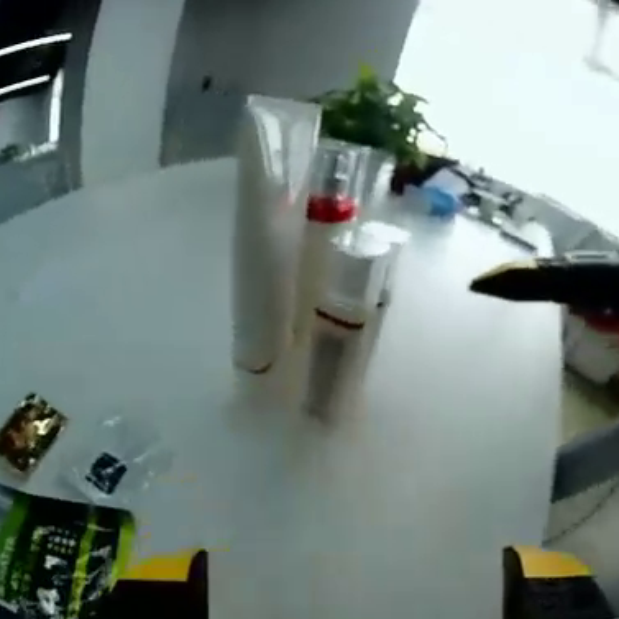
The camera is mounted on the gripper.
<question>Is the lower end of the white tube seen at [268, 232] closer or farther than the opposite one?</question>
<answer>Farther</answer>
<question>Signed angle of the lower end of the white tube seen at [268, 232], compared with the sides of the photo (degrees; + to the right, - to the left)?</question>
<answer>-5</answer>
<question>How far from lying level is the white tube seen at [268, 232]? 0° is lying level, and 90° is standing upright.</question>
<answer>87°</answer>
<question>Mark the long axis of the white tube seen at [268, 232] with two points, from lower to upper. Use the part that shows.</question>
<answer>[261, 371] and [284, 97]</answer>
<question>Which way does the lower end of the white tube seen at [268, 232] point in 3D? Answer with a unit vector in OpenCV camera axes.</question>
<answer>[-0.11, 0.87, 0.49]</answer>
